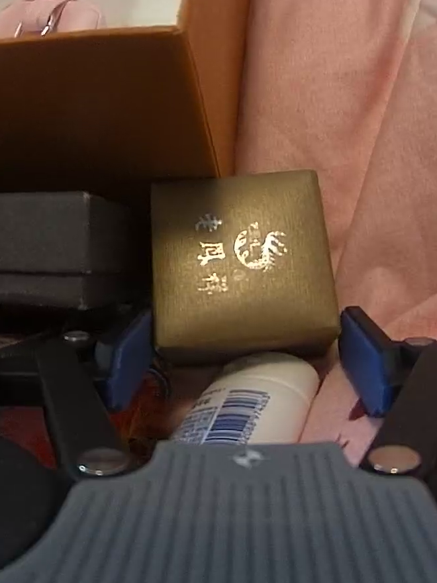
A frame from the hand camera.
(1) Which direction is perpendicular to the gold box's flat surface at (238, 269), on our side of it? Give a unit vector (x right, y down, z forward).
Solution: [-0.04, -0.24, -0.97]
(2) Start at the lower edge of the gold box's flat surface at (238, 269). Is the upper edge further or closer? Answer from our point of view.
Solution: Further
